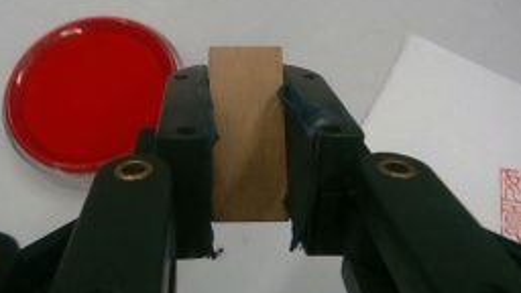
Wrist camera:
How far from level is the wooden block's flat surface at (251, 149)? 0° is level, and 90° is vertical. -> 23°
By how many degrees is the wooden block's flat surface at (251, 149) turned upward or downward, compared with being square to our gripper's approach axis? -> up by 18°
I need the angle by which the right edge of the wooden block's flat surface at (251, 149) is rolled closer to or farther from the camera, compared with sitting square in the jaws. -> 0°
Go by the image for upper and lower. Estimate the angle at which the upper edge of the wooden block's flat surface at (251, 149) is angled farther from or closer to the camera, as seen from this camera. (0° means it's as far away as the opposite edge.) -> closer by 1°
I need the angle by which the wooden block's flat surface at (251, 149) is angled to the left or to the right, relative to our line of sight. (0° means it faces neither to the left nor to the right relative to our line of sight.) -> right by 4°
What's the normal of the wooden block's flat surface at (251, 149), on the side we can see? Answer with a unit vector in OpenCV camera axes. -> x=0.10, y=0.02, z=-1.00
